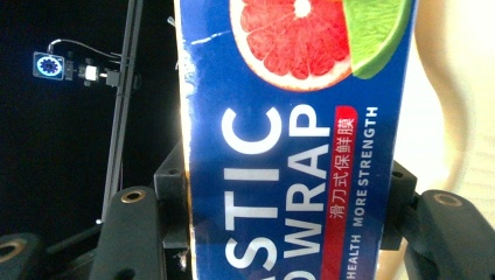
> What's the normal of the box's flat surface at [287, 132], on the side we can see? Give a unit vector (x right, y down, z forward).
x=-0.04, y=0.26, z=-0.96
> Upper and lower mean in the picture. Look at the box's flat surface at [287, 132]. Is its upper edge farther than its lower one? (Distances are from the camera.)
No.
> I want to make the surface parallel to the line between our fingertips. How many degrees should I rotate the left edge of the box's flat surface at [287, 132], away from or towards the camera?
Turn it 3° towards the camera.
